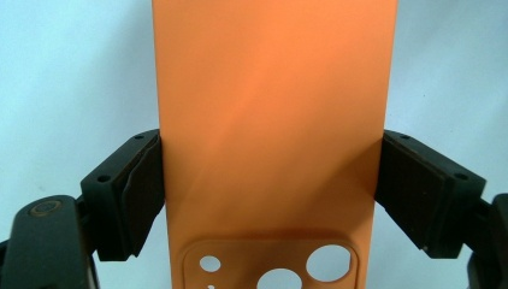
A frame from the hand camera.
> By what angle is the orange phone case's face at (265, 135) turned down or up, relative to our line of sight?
10 degrees down
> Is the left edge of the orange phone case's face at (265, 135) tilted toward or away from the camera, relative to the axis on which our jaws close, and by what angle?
1 degree toward
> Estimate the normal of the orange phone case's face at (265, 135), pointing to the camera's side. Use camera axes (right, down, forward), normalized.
x=0.03, y=0.20, z=-0.98
